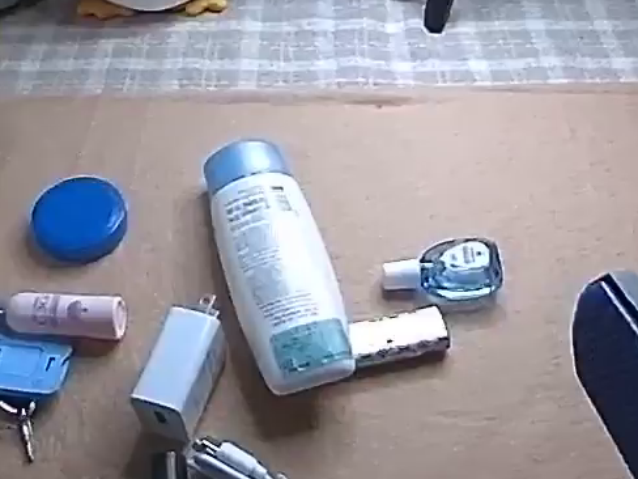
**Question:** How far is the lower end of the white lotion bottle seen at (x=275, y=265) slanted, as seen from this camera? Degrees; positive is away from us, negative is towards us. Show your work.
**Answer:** Ends: lower (x=319, y=386); upper (x=232, y=143)
Axis, upper to lower (right, down, forward): x=0.31, y=0.73, z=-0.61
Result: -38

